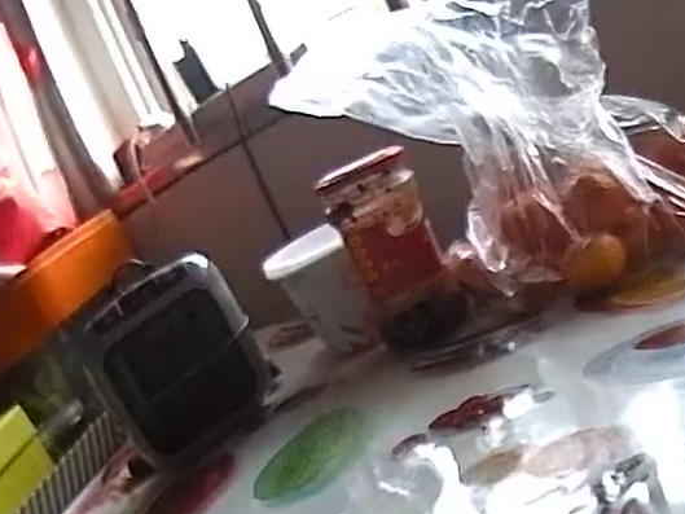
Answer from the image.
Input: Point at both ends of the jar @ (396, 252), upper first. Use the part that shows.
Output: (361, 157) and (432, 347)
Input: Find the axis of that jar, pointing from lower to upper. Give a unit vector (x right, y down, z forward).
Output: (-0.39, -0.90, -0.18)
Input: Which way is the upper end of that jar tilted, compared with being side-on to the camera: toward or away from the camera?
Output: toward
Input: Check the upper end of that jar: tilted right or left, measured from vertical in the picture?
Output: left
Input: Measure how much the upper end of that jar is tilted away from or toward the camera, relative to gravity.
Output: 0°
